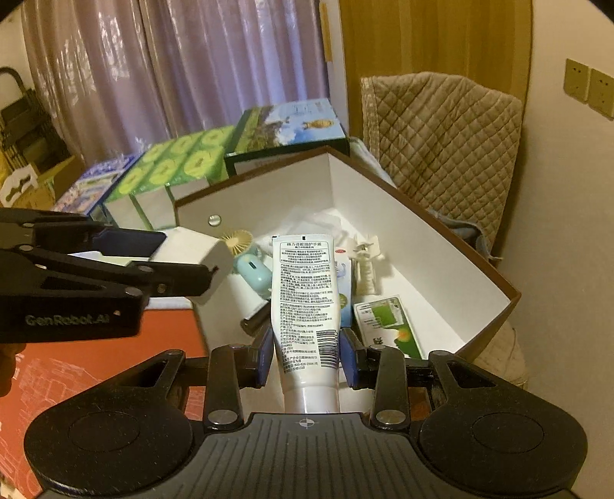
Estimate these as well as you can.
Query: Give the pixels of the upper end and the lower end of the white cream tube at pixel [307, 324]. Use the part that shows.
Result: [303, 234] and [310, 414]
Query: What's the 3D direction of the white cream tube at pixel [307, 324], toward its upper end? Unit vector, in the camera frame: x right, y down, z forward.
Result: x=-0.04, y=-0.74, z=0.68
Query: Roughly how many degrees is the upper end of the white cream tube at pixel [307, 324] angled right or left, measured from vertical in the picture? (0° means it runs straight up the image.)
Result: 2 degrees left
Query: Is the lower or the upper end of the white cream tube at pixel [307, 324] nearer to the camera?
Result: Lower
